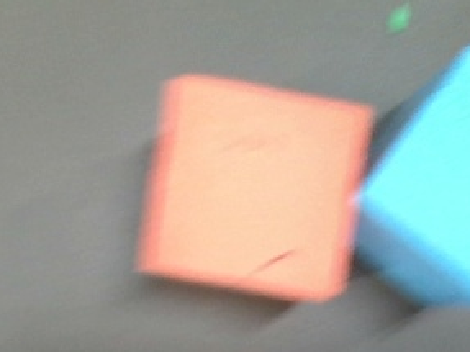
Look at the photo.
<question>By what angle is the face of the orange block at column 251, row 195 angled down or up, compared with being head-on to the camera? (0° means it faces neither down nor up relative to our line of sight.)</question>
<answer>up by 9°</answer>
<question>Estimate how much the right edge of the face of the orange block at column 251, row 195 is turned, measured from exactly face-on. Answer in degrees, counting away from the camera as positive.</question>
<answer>7</answer>
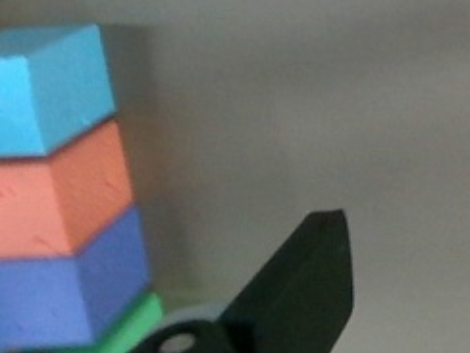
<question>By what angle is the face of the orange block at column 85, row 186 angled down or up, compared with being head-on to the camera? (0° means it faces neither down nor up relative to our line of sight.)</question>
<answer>down by 3°</answer>
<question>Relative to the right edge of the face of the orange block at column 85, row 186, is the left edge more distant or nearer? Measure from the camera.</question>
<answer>nearer</answer>
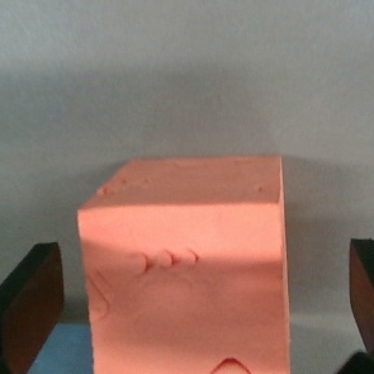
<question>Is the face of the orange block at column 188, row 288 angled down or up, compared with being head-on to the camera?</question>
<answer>down</answer>
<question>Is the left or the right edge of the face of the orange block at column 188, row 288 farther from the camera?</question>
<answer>left</answer>
